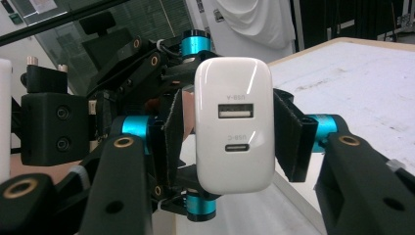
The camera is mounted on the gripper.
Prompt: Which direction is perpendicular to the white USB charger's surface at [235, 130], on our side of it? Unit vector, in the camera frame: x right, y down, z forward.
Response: (0.01, -0.02, -1.00)

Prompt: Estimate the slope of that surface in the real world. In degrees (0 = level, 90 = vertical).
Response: 62 degrees

